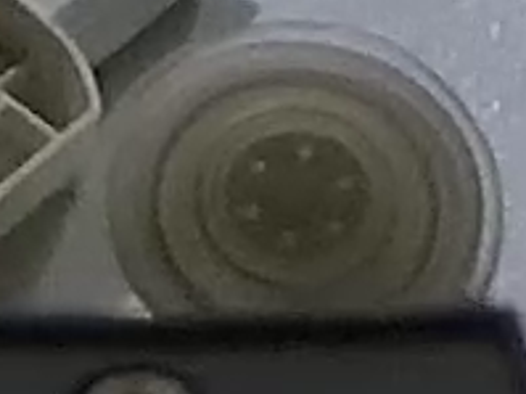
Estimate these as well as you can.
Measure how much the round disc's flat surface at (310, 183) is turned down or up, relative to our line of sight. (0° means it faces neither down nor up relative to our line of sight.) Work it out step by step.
Normal (right, down, forward): [-0.13, 0.34, -0.93]
Result: 20° down
